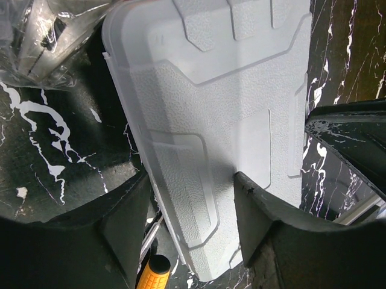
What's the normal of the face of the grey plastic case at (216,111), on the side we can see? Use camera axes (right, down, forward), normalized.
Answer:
(0.51, 0.36, -0.78)
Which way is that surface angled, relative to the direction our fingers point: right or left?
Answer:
Right
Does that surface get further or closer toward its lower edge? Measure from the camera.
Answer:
Further
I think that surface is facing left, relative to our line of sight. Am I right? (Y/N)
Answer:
N
